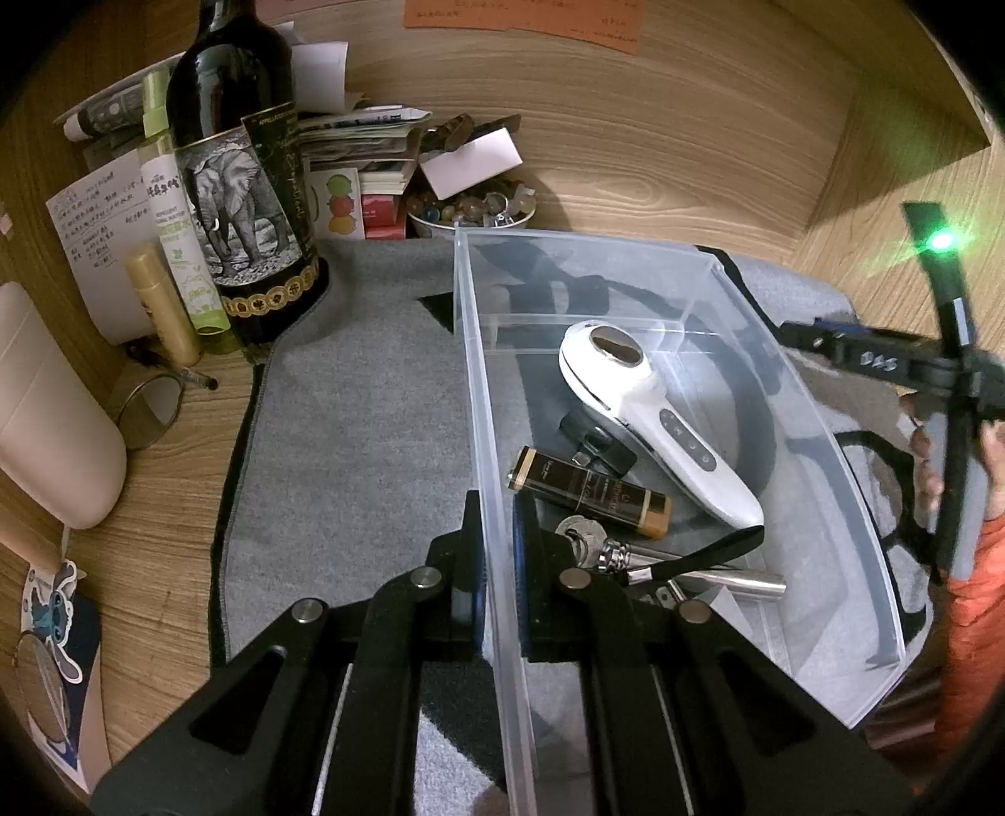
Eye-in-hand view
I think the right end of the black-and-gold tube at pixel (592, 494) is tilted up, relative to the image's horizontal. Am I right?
no
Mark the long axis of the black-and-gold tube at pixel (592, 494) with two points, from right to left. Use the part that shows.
(671, 521) and (512, 465)
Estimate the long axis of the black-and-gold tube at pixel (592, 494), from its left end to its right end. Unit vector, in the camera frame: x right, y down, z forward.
(0.93, 0.33, -0.15)
